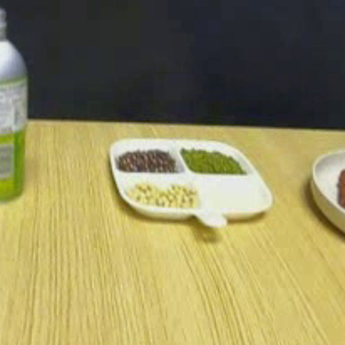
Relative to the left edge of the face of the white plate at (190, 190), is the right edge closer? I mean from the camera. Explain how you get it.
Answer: Normal (right, down, forward): [0.13, -0.86, -0.49]
Result: no
